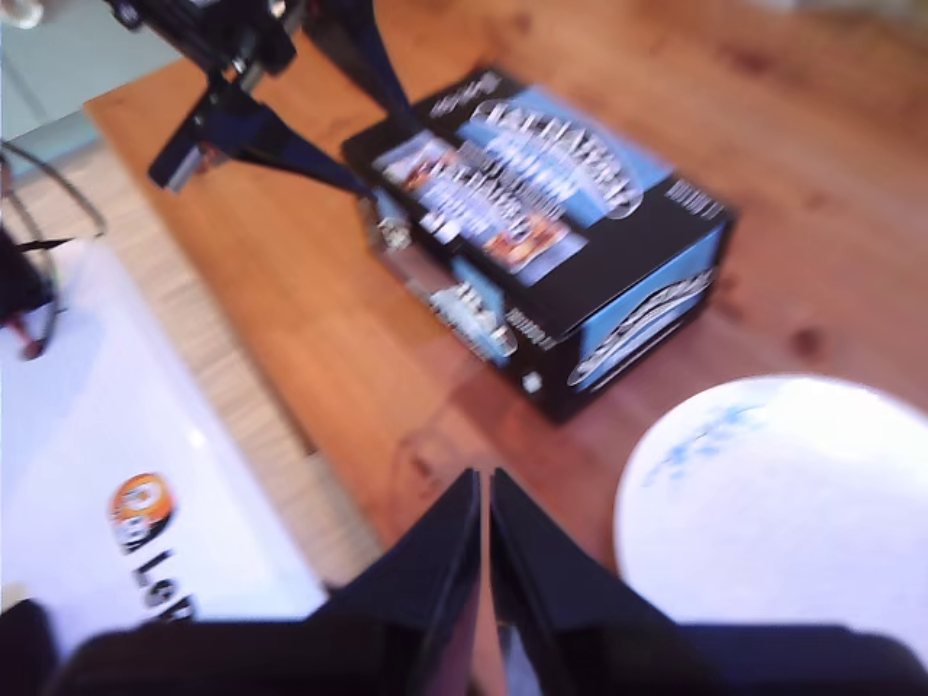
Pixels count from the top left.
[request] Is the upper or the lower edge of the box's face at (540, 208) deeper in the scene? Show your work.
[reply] Normal (right, down, forward): [-0.09, -0.60, -0.80]
Result: upper
